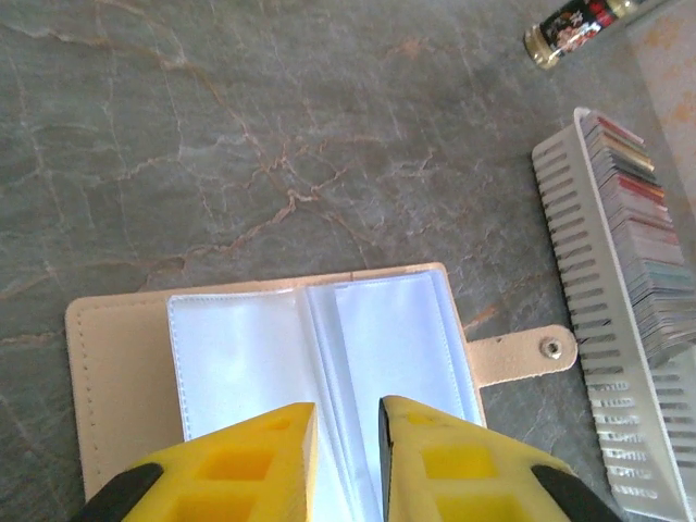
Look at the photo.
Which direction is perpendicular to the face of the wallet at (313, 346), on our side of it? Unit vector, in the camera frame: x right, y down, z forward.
[0.53, -0.29, -0.79]

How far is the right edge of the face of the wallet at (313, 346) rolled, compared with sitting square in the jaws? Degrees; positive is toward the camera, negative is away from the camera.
-33

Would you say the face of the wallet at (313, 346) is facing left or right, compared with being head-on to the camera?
Right

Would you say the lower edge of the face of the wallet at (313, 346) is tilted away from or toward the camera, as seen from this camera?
Toward

